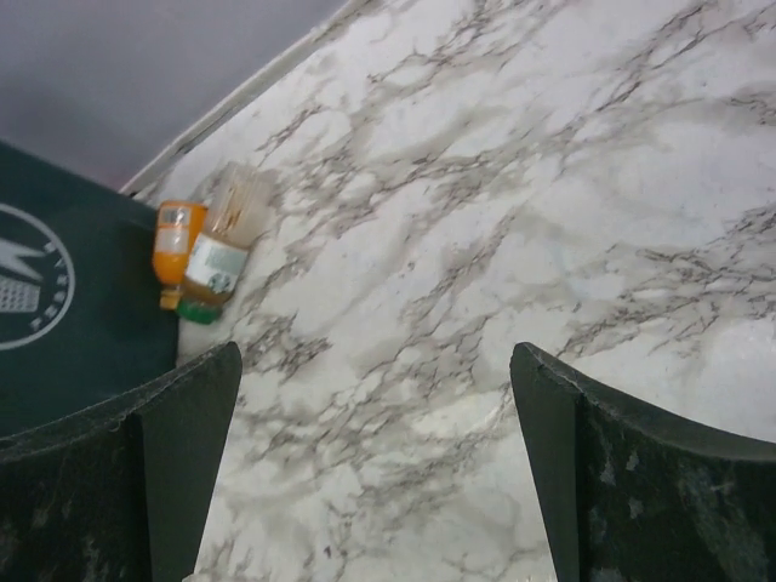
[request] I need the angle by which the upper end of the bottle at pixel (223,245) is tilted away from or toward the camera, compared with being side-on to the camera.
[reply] Toward by 7 degrees
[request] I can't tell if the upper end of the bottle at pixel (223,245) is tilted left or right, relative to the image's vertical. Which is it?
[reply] Right
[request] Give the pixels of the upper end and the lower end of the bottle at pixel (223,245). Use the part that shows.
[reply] (253,169) and (193,321)
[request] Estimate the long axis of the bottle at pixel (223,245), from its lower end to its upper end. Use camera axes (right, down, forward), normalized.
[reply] x=0.39, y=-0.92, z=-0.07
